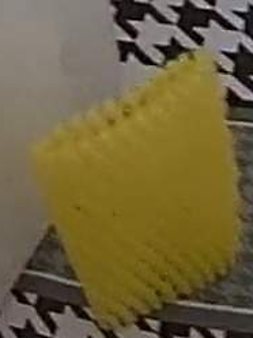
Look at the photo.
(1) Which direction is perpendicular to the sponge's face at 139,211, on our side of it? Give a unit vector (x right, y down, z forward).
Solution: [0.50, 0.61, -0.61]
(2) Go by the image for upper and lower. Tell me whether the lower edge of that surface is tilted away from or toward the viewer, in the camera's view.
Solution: Away
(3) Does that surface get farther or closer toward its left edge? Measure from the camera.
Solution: Closer
